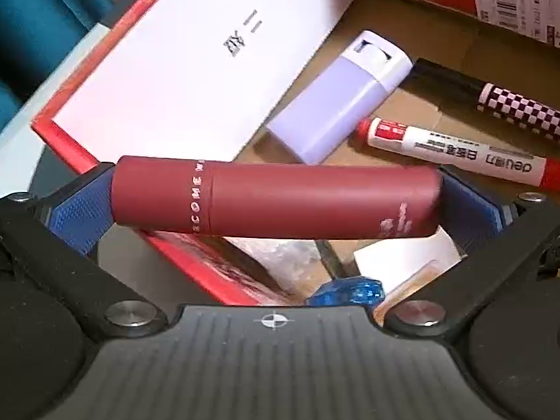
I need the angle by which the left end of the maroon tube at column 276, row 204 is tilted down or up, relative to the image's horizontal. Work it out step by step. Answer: Ends: left column 110, row 193; right column 441, row 204
Result: up by 2 deg
